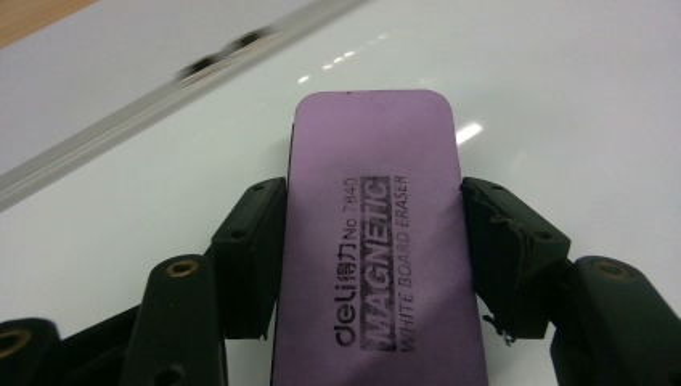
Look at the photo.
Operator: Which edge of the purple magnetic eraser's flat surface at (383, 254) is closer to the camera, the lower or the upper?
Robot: Lower.
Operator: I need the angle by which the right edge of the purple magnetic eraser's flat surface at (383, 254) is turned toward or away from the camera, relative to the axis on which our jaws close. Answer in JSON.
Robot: {"direction": "toward", "degrees": 1}
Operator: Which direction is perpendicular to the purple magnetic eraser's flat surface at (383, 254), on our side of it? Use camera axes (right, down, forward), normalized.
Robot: x=-0.02, y=-0.43, z=-0.90
